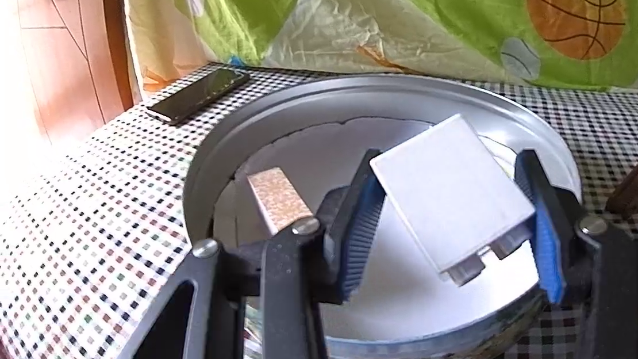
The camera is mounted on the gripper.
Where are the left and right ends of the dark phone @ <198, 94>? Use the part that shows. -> <152, 122> and <246, 68>
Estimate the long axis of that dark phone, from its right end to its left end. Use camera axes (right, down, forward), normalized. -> [-0.53, 0.59, -0.61]
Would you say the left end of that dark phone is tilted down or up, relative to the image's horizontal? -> down
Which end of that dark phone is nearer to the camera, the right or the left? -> the left end
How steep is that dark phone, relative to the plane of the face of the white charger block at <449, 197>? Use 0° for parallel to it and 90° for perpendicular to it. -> 30 degrees
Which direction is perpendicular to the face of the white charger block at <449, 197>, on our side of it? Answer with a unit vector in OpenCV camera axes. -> [-0.31, -0.36, -0.88]
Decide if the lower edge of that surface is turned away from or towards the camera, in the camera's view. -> towards the camera
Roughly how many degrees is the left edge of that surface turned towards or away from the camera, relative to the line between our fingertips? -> 0 degrees
